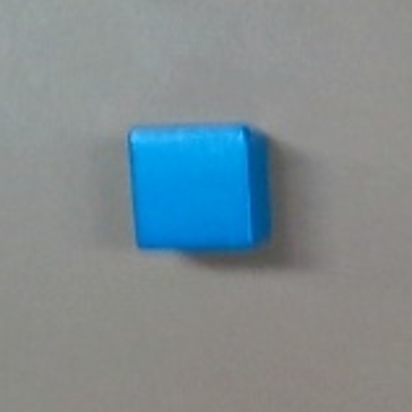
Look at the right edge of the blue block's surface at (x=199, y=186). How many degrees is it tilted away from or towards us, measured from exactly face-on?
Towards us by 10 deg.
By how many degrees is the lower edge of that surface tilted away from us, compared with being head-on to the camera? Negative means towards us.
1
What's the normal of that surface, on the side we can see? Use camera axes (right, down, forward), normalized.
(-0.17, 0.03, -0.99)
